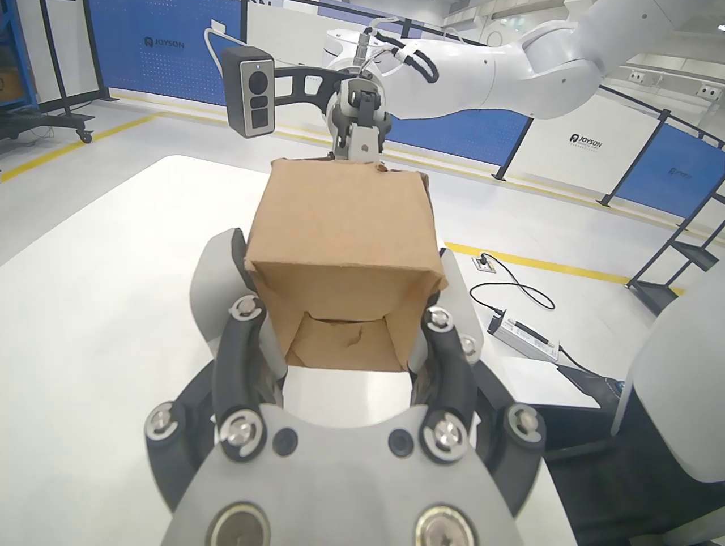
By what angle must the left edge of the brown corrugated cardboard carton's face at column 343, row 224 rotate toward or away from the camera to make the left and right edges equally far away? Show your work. Normal (right, down, forward): (0.11, -0.58, -0.81)
Result: turn it 5° away from the camera
